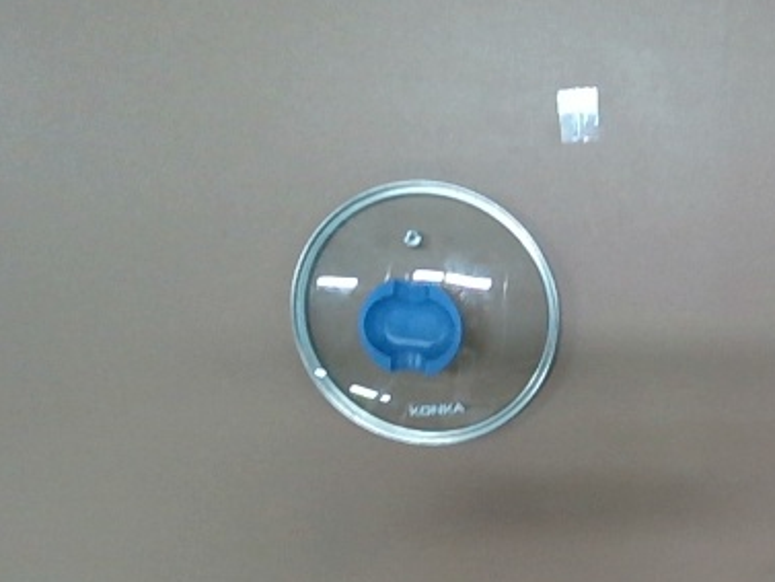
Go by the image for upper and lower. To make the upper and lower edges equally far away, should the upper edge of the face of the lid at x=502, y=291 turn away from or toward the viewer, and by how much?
turn it 6° away from the viewer
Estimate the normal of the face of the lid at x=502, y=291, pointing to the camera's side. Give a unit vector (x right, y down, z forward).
[-0.24, 0.10, -0.97]
